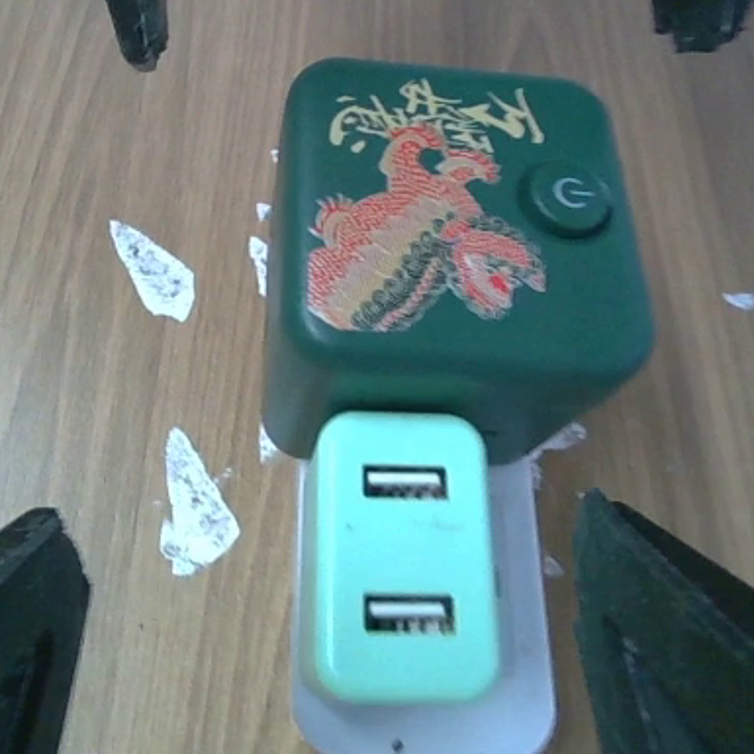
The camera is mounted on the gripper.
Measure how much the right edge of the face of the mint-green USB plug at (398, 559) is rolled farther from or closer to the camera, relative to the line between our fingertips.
5 degrees farther.
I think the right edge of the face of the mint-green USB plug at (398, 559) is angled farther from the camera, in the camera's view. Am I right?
Yes.
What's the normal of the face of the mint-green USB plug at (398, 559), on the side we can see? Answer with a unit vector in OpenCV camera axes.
[0.14, -0.33, -0.94]
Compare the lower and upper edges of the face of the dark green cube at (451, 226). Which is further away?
Upper.
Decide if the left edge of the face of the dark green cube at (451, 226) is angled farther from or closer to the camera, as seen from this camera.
Closer.
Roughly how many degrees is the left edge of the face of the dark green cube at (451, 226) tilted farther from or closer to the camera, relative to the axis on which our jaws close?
7 degrees closer.
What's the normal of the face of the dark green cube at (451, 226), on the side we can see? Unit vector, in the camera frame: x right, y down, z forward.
[0.18, -0.33, -0.93]
